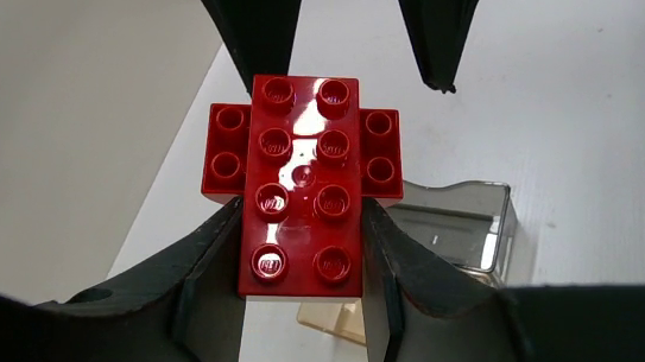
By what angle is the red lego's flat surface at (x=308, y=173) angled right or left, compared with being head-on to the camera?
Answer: 0°
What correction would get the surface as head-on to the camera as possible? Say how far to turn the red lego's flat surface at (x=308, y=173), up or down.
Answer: turn it 22° down
